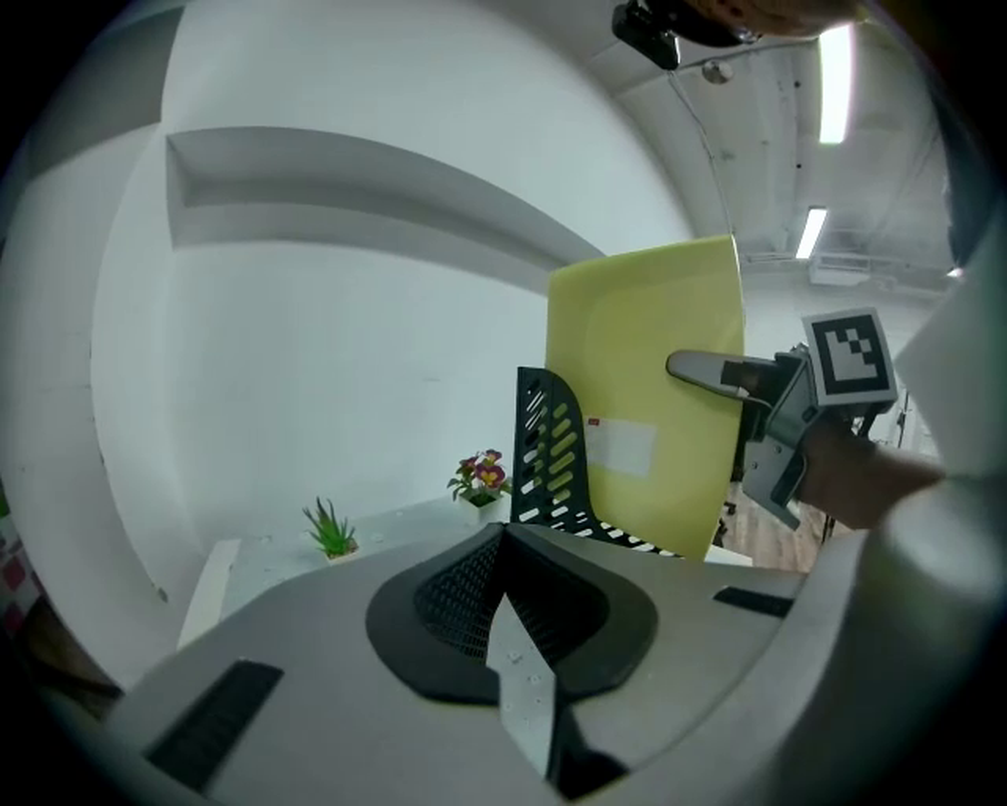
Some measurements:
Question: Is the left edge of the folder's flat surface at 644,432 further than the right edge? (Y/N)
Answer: Y

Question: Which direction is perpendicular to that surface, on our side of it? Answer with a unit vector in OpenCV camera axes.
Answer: [-0.71, -0.02, -0.70]

